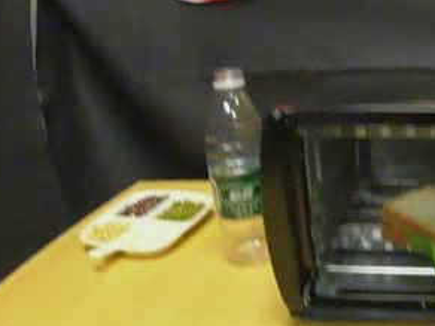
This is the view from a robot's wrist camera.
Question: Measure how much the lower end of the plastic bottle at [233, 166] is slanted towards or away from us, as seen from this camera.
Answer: 6 deg away from us.

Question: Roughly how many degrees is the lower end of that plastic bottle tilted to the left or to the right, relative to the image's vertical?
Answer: 6 deg to the right.

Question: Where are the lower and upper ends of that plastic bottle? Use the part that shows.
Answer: [247, 264] and [228, 67]

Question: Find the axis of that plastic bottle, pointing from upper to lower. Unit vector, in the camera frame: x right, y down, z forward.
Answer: x=0.12, y=0.99, z=0.09

